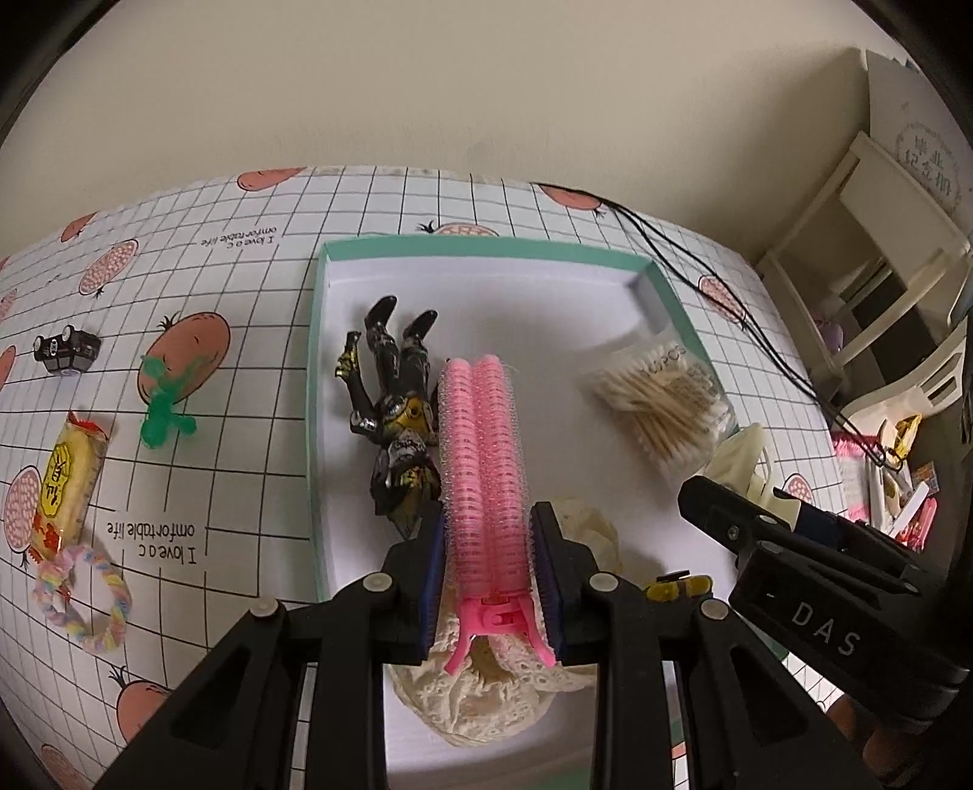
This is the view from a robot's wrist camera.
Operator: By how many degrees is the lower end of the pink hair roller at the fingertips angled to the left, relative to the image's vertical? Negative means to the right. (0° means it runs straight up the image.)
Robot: -6
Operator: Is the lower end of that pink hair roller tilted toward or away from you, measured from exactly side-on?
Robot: Toward
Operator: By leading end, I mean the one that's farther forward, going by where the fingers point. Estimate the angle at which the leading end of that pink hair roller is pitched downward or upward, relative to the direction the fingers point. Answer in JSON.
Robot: {"direction": "up", "degrees": 52}
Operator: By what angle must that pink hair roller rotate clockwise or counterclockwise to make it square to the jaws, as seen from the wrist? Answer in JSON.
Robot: {"turn": "CW", "degrees": 7}
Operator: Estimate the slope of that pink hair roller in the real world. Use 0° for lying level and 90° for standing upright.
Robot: 2°
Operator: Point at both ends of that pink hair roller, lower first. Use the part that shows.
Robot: 502,672 and 470,357
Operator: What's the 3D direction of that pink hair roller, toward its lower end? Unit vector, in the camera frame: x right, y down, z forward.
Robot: x=0.10, y=0.89, z=-0.44
